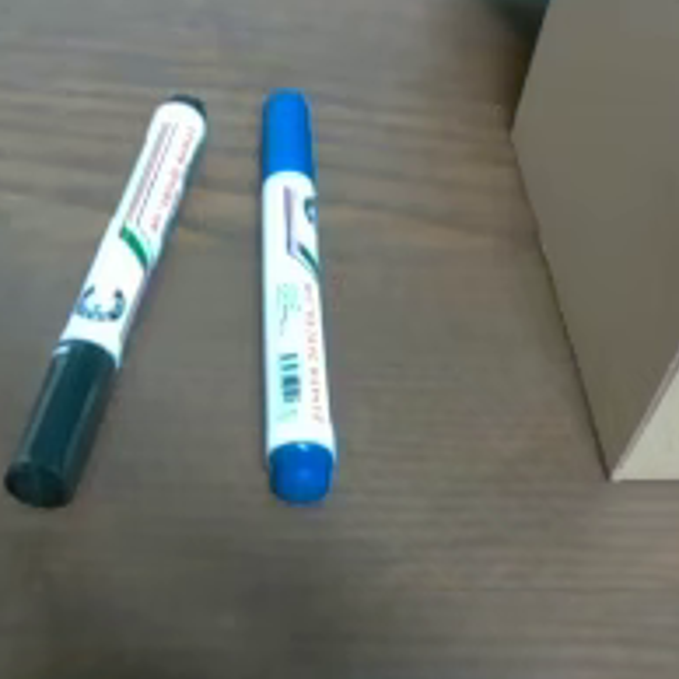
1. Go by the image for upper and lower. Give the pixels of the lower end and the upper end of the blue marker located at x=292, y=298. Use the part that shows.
x=299, y=503 and x=286, y=92
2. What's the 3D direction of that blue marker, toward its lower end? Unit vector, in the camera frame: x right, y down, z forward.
x=0.05, y=0.75, z=-0.66
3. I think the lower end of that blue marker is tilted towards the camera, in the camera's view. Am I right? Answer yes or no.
yes
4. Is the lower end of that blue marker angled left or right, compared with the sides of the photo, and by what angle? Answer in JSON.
{"direction": "right", "degrees": 2}
